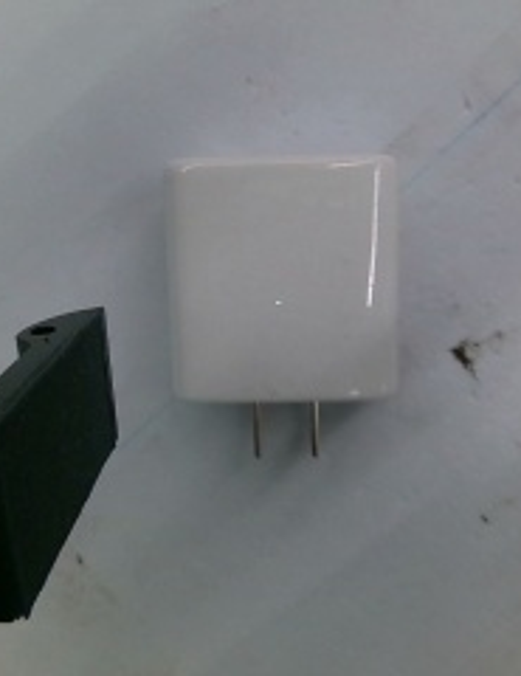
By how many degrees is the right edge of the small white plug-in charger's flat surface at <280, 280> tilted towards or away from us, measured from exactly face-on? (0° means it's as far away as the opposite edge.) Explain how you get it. Normal (right, down, forward): (-0.06, 0.11, -0.99)
Result: 2° towards us
